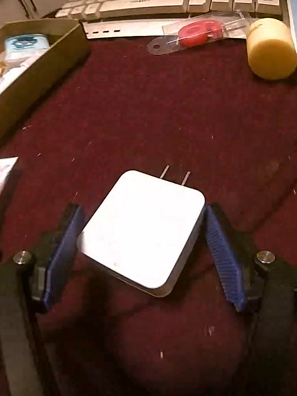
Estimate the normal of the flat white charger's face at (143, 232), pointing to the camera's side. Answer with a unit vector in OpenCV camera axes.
[-0.16, -0.50, -0.85]
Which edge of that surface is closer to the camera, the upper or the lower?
Lower.
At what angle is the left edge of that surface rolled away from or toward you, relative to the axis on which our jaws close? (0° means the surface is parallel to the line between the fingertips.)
Away by 10°.
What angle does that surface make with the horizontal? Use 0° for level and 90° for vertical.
7°.
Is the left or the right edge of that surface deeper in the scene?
Left.
